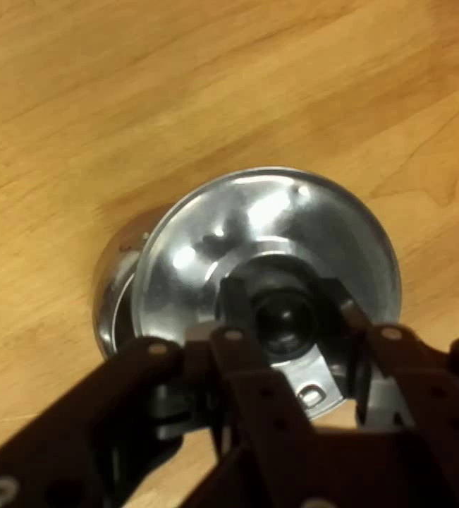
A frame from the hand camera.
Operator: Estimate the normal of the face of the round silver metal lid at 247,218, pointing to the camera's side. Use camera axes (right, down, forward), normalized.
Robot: (0.12, 0.15, -0.98)
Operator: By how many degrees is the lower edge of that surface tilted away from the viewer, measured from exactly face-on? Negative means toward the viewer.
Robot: 5
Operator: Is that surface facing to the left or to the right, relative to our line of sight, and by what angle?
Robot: 9 deg right
